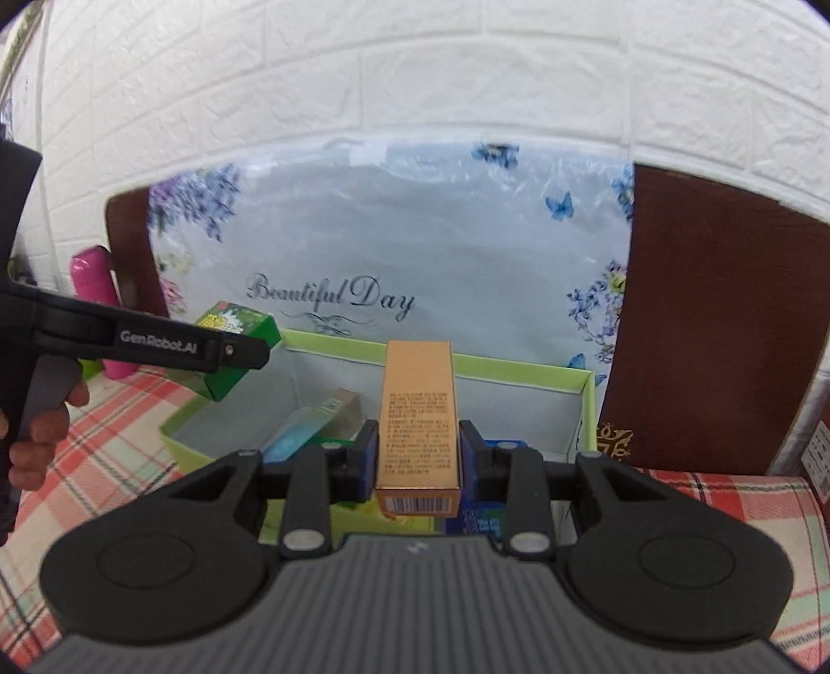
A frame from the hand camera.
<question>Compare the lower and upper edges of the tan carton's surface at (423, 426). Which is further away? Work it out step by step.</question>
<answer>Normal (right, down, forward): x=-0.06, y=-0.74, z=-0.67
Result: the upper edge</answer>
